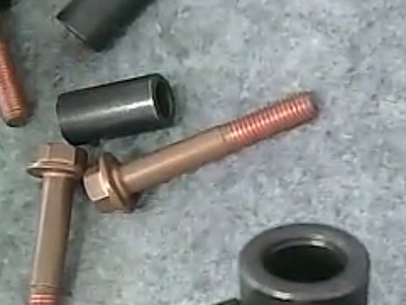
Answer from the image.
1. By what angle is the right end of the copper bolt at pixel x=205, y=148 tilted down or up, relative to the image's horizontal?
up by 22°
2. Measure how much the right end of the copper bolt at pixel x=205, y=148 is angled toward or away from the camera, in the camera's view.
toward the camera by 10°
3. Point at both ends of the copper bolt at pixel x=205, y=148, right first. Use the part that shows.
x=317, y=103 and x=88, y=196
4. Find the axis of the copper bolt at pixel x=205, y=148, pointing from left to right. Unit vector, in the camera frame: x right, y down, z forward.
(0.91, -0.38, -0.17)
